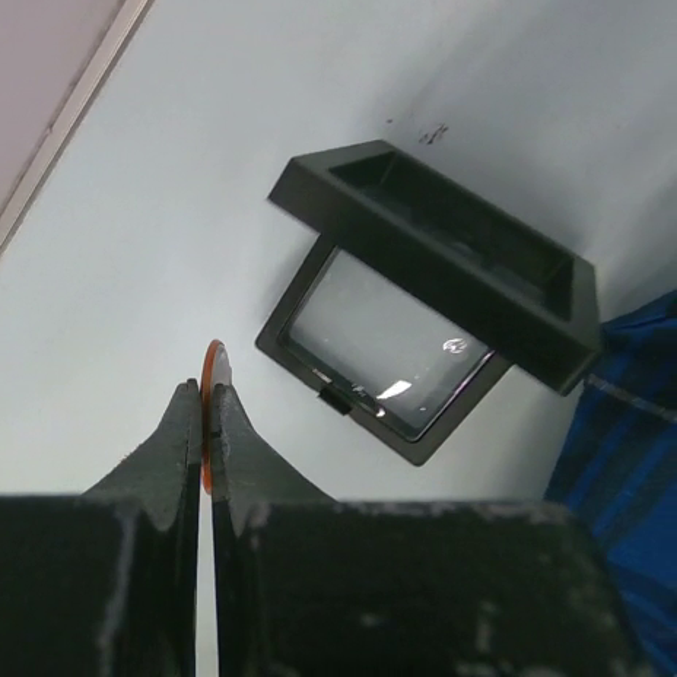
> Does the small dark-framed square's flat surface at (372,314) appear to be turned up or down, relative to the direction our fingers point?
up
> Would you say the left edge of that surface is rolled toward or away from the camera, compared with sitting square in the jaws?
away
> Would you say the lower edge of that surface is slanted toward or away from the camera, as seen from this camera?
away
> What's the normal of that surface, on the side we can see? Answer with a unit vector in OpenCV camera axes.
x=-0.34, y=0.35, z=-0.87
